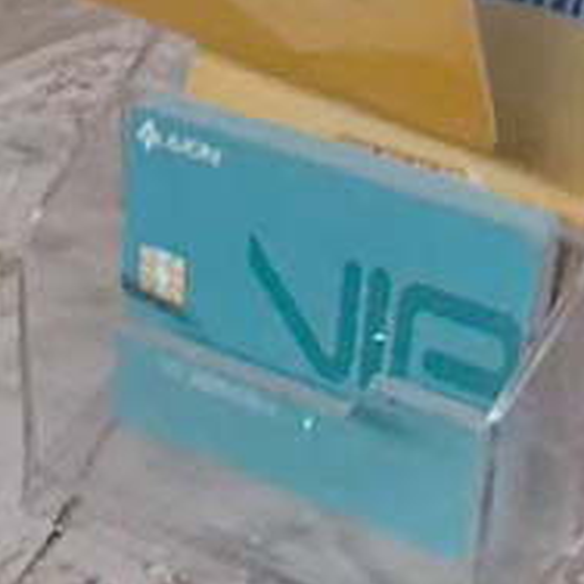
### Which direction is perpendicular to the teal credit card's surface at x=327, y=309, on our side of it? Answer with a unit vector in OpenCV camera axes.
(-0.56, -0.02, -0.83)

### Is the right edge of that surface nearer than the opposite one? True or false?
True

